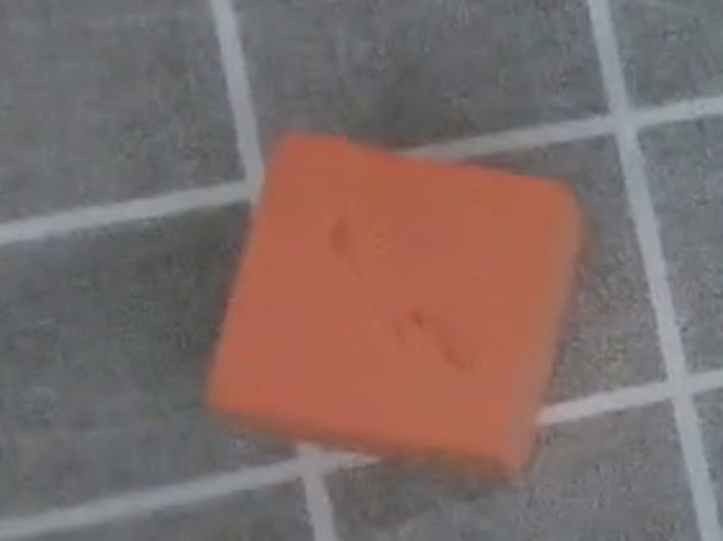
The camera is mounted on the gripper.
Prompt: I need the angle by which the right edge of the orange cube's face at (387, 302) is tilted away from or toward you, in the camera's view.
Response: toward me by 6°

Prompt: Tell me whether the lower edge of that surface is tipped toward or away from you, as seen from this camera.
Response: toward me

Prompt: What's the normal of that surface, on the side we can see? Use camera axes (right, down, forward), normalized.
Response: (-0.11, -0.17, -0.98)

